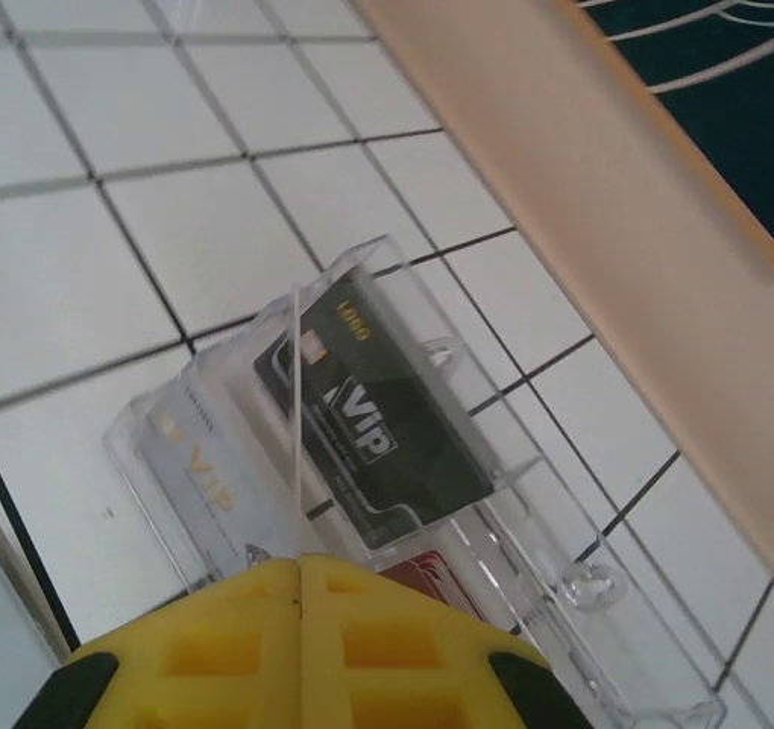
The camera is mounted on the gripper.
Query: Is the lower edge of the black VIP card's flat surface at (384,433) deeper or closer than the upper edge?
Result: deeper
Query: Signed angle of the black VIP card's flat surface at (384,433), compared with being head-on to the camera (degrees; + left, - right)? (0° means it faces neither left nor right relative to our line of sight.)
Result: 21
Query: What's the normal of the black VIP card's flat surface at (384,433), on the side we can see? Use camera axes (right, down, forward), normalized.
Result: (-0.35, 0.09, -0.93)
